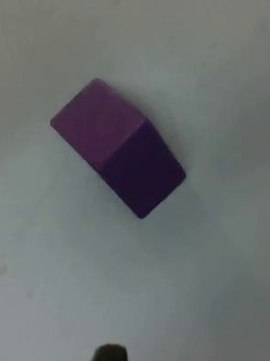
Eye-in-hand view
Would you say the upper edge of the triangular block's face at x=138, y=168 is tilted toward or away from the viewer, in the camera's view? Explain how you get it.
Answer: Normal (right, down, forward): x=0.52, y=0.56, z=-0.65
Result: toward
